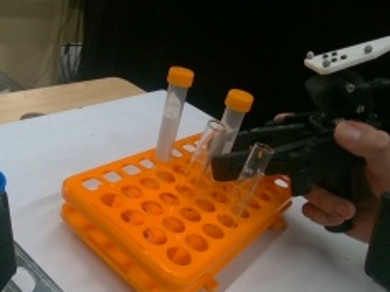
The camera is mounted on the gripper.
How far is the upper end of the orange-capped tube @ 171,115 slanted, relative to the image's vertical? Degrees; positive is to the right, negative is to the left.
13
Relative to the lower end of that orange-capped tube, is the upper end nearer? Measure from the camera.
Yes.
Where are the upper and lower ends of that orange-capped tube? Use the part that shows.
182,67 and 161,160
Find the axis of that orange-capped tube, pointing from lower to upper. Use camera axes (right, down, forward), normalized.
(0.23, -0.89, -0.39)
